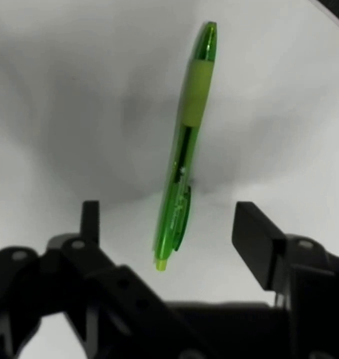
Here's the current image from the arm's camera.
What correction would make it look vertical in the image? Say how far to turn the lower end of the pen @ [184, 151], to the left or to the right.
Turn it 11° right

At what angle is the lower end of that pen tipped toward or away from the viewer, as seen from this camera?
18° away

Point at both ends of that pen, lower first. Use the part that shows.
[161, 271] and [209, 21]

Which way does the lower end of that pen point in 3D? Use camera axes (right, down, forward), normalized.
[-0.16, 0.92, 0.35]

